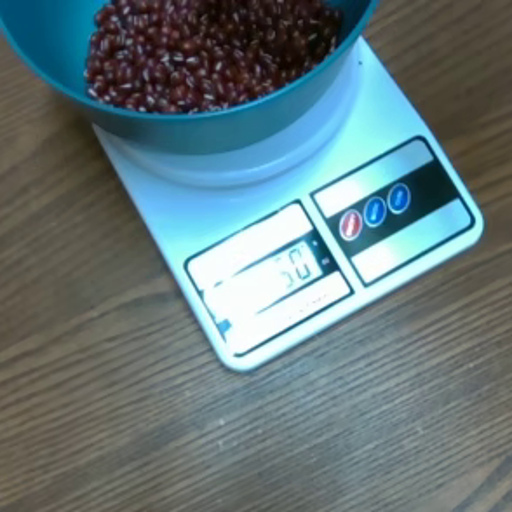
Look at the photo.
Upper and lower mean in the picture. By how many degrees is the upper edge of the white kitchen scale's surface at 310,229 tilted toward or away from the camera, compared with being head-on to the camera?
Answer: Away by 17°.
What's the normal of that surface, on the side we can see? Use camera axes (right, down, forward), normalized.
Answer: [0.01, -0.25, -0.97]
